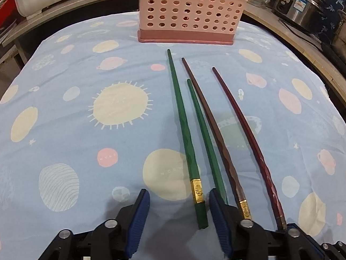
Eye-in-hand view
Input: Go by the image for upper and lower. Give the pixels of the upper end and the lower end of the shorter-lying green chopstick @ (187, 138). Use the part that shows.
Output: (168, 49) and (203, 228)
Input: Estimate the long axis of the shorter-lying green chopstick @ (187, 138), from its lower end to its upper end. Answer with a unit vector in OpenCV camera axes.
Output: (-0.13, -0.83, 0.55)
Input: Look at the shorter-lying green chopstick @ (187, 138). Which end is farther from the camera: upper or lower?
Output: The upper end
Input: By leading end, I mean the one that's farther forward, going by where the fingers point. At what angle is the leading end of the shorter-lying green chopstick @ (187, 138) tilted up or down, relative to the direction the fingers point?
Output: 48° up
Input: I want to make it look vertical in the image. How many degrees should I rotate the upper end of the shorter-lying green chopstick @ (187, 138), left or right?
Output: Turn it 11° right
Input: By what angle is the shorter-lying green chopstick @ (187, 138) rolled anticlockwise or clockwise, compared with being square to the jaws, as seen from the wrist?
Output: 11° anticlockwise
